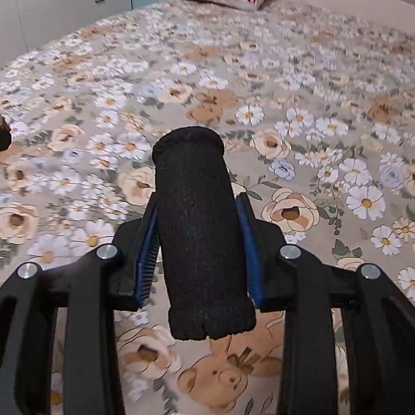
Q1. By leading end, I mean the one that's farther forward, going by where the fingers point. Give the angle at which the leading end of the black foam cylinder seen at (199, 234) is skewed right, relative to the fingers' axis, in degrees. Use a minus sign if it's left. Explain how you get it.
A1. Ends: upper (183, 127); lower (215, 339)
Axis, lower to upper (right, down, forward): [-0.15, -0.90, 0.40]
Fingers: [-0.02, -0.50, 0.86]
Result: -10

